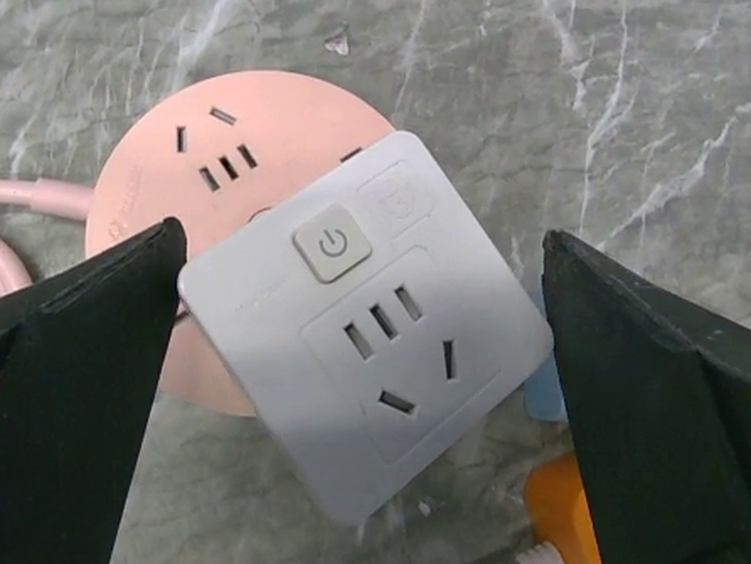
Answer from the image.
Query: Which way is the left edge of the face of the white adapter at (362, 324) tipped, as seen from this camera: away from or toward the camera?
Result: Toward
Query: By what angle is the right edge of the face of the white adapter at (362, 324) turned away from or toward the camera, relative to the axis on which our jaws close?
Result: 13° away
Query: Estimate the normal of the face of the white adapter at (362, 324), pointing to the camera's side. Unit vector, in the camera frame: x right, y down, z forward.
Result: (0.21, -0.07, -0.97)
